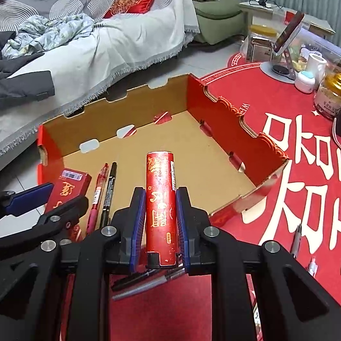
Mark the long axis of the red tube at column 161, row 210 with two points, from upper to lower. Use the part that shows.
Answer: column 160, row 151 and column 162, row 269
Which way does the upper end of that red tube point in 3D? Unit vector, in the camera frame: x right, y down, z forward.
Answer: x=-0.04, y=-0.91, z=0.40
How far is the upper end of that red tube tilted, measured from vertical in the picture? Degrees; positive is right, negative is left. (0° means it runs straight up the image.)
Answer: -1
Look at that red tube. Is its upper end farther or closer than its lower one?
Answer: farther
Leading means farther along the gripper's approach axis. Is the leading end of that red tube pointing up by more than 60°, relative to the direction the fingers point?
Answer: no
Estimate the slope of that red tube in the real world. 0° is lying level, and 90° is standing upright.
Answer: 11°
